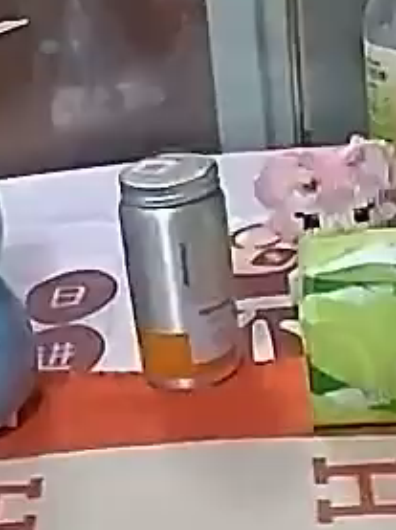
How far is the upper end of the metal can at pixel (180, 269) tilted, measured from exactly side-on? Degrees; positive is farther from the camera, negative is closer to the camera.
-20
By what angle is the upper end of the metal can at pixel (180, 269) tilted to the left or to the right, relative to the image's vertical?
Left by 8°
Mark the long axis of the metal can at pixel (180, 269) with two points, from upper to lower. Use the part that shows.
(164, 152) and (197, 386)
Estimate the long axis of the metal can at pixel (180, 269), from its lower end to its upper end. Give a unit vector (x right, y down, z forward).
(-0.13, -0.93, -0.33)
